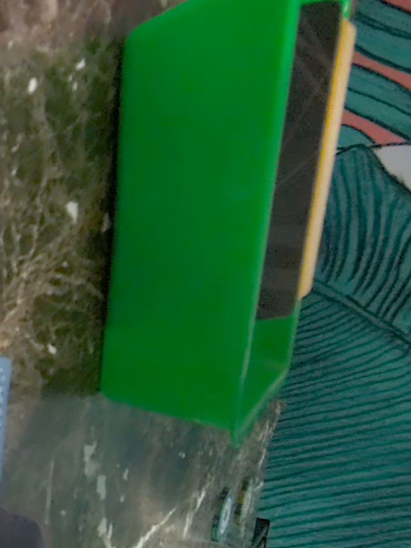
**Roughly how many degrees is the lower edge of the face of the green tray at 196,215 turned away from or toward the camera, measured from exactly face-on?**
1° away from the camera

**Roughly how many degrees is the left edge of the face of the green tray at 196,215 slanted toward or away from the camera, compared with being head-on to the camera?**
27° away from the camera

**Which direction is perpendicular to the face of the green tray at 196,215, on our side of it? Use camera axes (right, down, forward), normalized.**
x=-0.45, y=0.08, z=-0.89

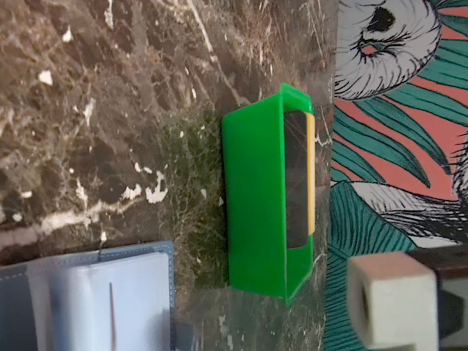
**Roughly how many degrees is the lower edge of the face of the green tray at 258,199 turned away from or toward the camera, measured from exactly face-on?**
6° away from the camera

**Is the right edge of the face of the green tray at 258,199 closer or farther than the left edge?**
Closer

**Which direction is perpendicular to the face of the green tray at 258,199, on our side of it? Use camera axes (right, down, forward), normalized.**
x=-0.56, y=0.06, z=-0.83

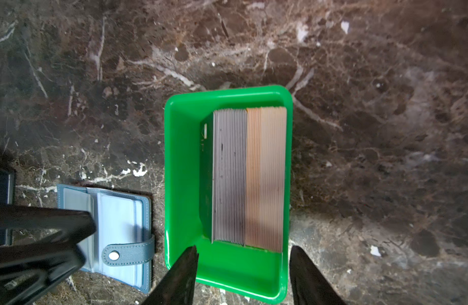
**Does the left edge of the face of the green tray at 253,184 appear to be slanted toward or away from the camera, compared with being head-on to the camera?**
Away from the camera

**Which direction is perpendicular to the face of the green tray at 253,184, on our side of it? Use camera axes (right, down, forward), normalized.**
x=-0.34, y=0.01, z=-0.94

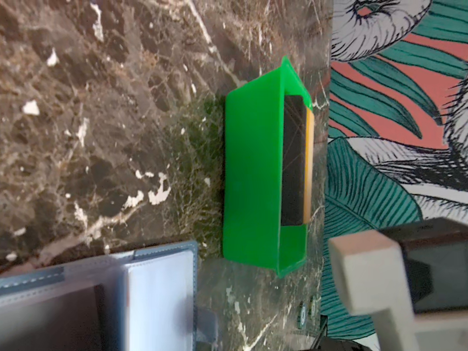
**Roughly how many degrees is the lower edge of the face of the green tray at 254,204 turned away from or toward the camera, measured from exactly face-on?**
3° toward the camera

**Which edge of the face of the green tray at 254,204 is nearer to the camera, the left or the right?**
The right edge

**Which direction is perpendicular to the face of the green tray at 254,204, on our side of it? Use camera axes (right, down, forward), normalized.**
x=-0.57, y=-0.10, z=-0.82

